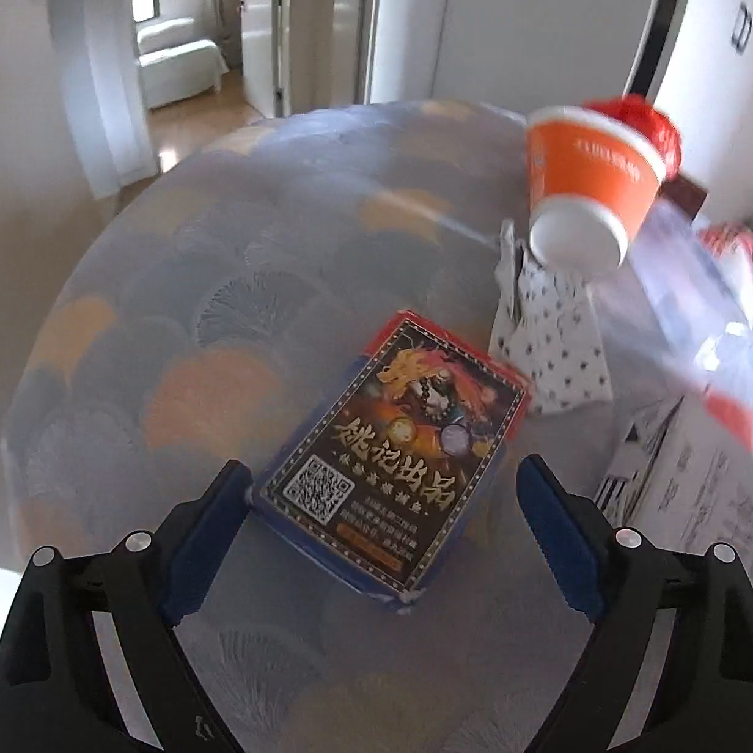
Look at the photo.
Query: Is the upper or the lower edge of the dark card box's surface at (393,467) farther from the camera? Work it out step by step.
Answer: Normal (right, down, forward): (0.06, -0.47, -0.88)
Result: upper
